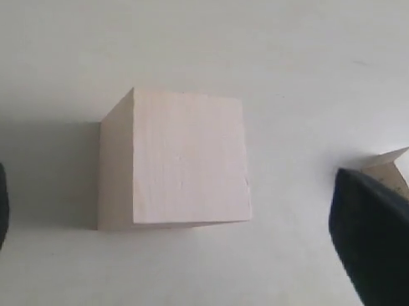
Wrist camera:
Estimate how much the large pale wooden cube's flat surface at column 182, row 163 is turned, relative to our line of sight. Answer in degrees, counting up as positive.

13

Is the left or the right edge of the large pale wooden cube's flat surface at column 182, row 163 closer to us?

Left

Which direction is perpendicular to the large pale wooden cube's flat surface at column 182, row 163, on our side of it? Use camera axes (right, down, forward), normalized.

(0.47, -0.23, -0.85)

